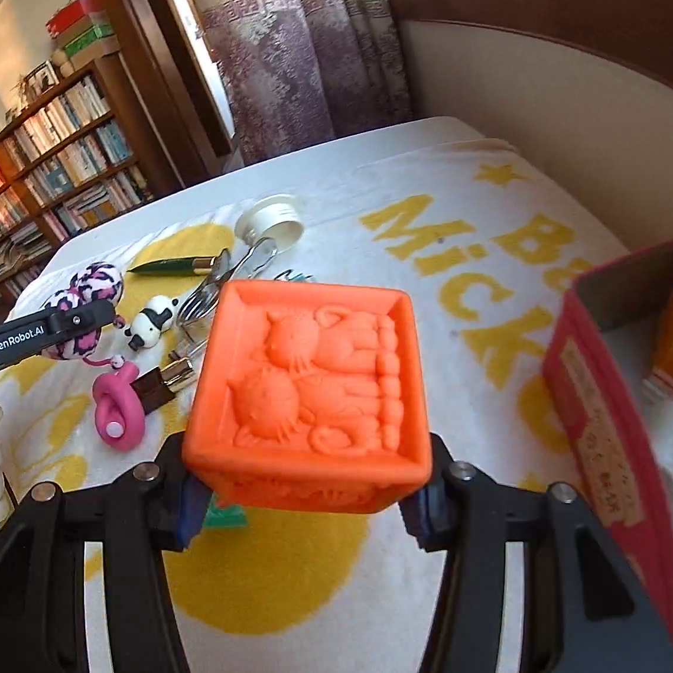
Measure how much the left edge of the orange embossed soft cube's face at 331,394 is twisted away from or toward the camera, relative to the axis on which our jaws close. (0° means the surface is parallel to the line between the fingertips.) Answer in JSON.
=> {"direction": "away", "degrees": 1}
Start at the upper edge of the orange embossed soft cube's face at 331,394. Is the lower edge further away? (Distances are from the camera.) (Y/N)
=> N
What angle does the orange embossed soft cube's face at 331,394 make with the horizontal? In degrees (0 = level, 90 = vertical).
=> 19°
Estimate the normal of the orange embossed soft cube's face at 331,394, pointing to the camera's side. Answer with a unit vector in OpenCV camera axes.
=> (0.08, -0.55, -0.83)
